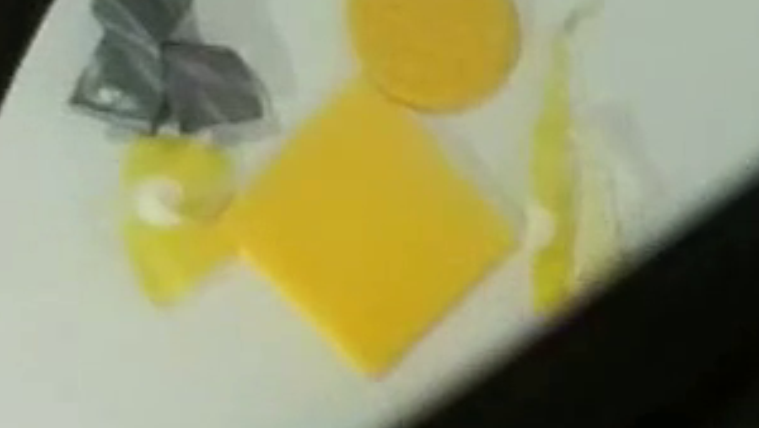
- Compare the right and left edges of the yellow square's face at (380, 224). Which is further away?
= the left edge
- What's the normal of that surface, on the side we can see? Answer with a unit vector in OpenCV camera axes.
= [-0.25, 0.10, -0.96]
